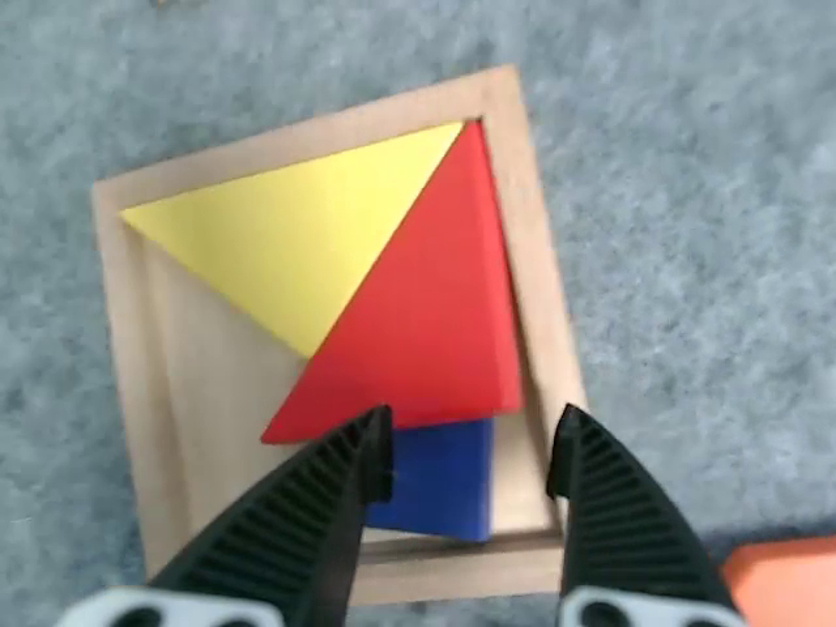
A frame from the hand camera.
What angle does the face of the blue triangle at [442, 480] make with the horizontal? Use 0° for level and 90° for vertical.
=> 5 degrees
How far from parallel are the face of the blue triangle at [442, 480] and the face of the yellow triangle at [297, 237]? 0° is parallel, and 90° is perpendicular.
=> 5 degrees
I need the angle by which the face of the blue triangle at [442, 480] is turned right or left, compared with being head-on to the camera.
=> Left by 17 degrees
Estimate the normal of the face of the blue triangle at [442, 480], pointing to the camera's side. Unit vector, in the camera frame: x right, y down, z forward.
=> x=-0.32, y=-0.09, z=-0.94
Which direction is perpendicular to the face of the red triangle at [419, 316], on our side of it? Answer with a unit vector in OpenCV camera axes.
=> x=-0.32, y=-0.08, z=-0.95
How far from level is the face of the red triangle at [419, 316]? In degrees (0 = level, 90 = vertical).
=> 4 degrees
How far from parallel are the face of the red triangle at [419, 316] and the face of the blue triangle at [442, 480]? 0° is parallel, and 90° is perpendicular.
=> 1 degree
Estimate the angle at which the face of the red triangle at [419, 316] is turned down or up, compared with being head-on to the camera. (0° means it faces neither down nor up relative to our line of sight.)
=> Up by 4 degrees
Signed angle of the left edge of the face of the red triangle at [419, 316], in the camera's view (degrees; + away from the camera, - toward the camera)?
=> 18
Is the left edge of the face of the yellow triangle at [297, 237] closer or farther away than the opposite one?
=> Farther away
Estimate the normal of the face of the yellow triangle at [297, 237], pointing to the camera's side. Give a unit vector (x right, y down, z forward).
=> x=-0.26, y=-0.04, z=-0.96
